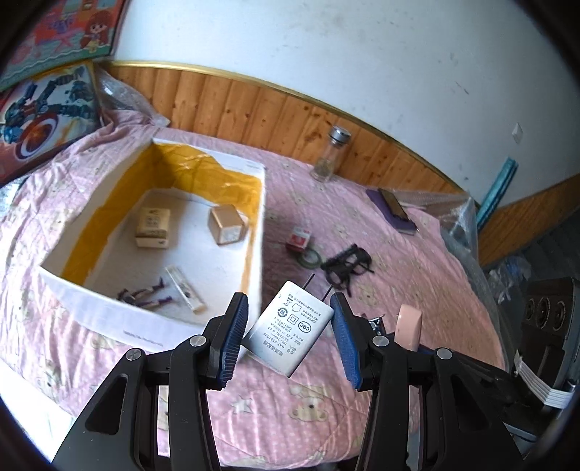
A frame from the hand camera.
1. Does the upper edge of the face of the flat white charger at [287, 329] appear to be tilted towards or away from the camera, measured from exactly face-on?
Away from the camera.
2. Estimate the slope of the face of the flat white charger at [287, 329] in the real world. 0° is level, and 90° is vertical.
25°.
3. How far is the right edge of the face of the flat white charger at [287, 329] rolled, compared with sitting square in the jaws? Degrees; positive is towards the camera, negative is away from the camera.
1
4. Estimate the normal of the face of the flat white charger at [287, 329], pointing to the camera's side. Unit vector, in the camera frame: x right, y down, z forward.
x=0.00, y=-0.57, z=-0.82
